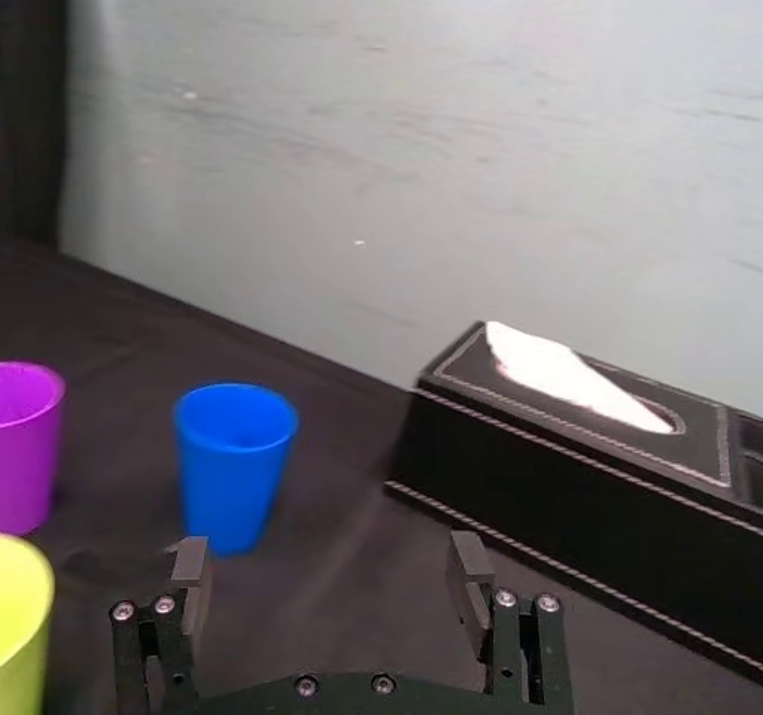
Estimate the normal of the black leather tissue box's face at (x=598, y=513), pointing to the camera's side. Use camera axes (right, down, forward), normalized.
[-0.42, 0.32, -0.85]
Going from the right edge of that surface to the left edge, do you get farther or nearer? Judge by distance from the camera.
Farther.
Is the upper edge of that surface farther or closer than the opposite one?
Closer.
